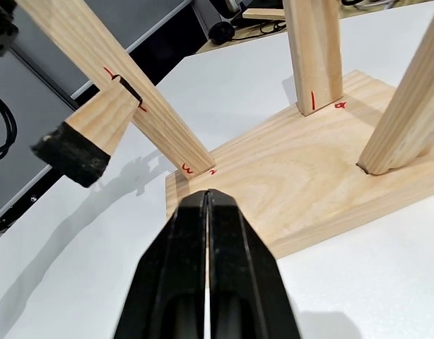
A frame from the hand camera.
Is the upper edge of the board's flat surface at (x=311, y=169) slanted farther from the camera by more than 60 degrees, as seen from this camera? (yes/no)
No
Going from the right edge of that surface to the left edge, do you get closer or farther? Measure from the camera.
Farther
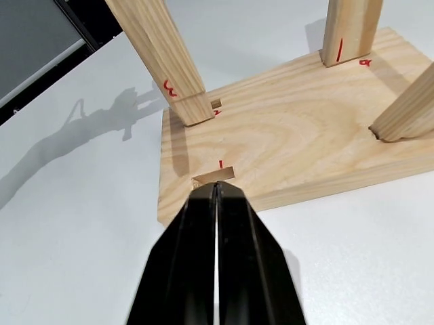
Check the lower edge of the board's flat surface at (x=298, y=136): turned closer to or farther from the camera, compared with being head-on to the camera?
Closer
